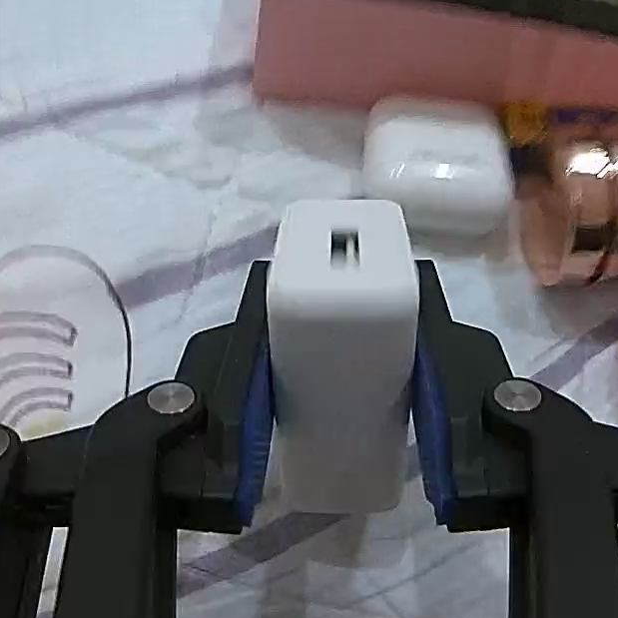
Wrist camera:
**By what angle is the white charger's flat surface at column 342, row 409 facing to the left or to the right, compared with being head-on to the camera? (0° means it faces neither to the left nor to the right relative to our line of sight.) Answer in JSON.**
{"direction": "left", "degrees": 2}

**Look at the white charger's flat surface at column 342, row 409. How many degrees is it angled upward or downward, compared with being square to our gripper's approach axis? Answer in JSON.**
{"direction": "down", "degrees": 7}

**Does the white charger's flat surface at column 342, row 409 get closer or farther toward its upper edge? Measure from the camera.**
closer

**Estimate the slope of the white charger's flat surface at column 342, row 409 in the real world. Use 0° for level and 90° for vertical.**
63 deg

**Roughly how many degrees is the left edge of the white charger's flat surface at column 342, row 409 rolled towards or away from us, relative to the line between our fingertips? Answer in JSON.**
{"direction": "away", "degrees": 2}

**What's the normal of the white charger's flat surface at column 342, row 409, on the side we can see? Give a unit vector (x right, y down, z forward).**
(-0.06, 0.64, -0.76)

